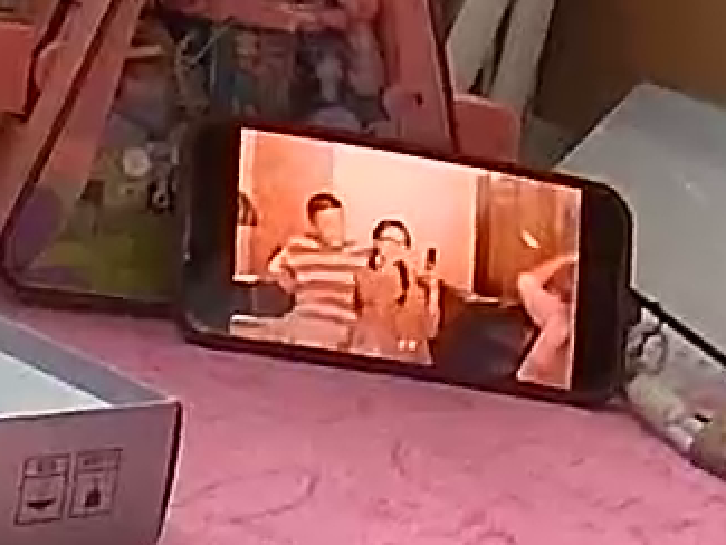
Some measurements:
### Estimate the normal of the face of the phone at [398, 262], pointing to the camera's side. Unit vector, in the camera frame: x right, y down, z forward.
x=0.27, y=-0.12, z=-0.95

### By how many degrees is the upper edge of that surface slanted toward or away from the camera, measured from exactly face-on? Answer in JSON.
{"direction": "away", "degrees": 8}

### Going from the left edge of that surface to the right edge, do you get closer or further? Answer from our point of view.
Further

